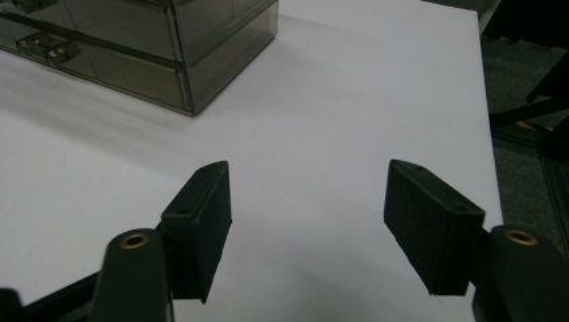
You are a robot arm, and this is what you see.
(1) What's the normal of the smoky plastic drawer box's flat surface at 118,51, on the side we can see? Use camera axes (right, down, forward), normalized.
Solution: x=-0.38, y=0.64, z=-0.66
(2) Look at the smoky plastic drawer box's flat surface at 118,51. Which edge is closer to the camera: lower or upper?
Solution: Upper.
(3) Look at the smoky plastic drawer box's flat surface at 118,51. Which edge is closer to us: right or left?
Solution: Right.
